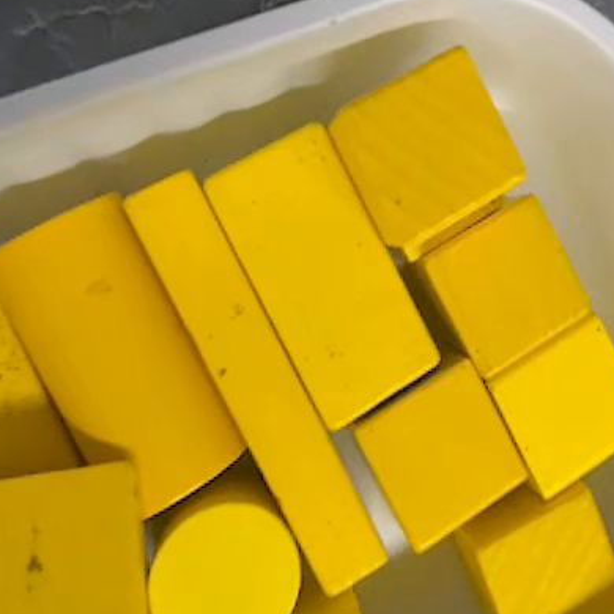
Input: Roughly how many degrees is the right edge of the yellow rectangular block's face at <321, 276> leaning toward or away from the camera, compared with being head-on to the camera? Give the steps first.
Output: Normal (right, down, forward): (0.08, 0.02, -1.00)
Result: Away by 6 deg
